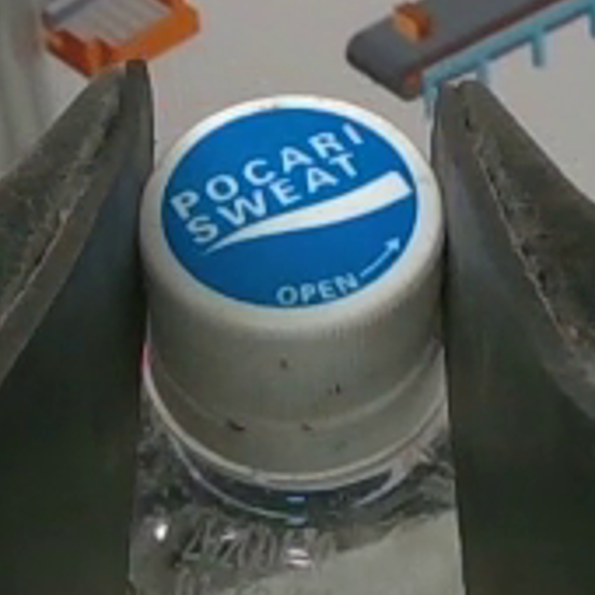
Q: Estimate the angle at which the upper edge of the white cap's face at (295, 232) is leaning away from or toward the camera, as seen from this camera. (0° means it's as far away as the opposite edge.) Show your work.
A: Normal (right, down, forward): (-0.02, -0.52, -0.85)
Result: away by 34 degrees
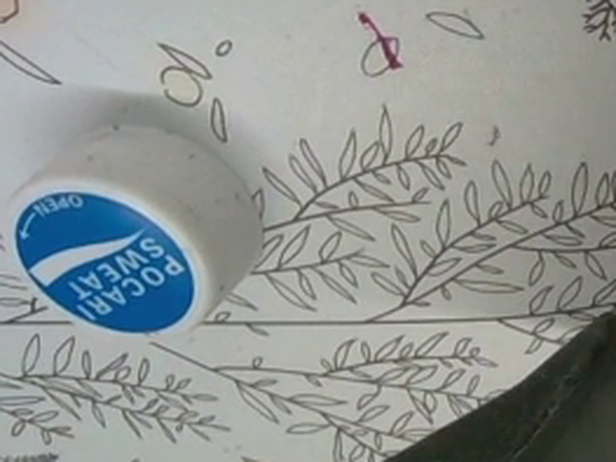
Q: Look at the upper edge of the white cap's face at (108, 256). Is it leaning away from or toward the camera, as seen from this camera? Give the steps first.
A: Normal (right, down, forward): (-0.39, 0.51, -0.77)
Result: toward
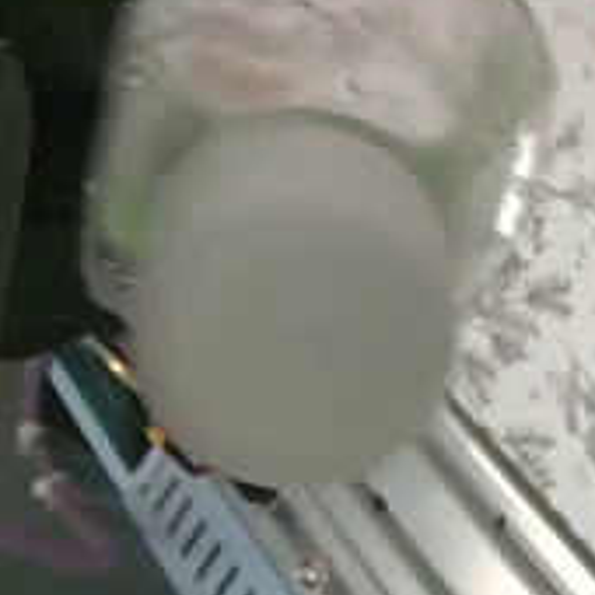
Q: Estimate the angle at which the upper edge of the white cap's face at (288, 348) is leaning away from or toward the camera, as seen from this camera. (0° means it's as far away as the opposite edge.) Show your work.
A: Normal (right, down, forward): (-0.11, 0.36, -0.93)
Result: toward by 23 degrees
